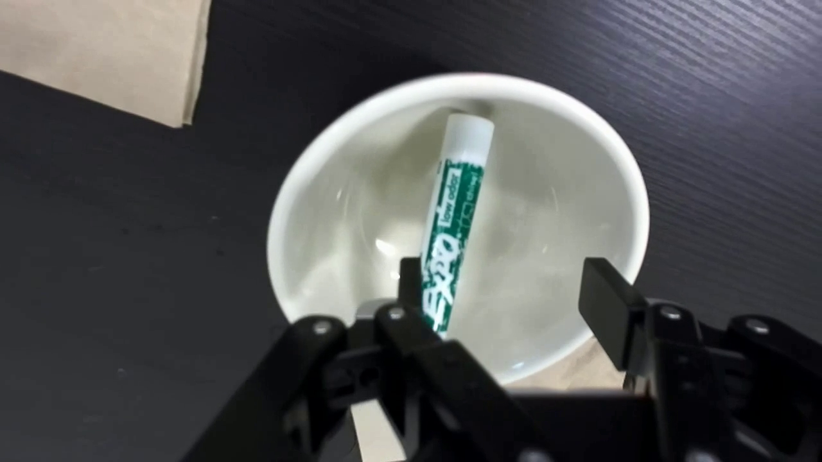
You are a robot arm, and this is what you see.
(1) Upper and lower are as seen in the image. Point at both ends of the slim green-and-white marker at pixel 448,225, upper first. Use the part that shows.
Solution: 468,114 and 429,334
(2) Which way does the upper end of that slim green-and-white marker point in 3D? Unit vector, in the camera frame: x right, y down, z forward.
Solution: x=0.17, y=-0.98, z=-0.08
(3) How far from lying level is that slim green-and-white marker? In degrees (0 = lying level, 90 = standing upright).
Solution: 26°
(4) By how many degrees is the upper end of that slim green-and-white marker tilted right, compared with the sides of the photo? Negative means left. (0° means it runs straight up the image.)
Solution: 10
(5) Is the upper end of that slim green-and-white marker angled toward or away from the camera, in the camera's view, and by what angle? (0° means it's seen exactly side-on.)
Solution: Toward by 3°
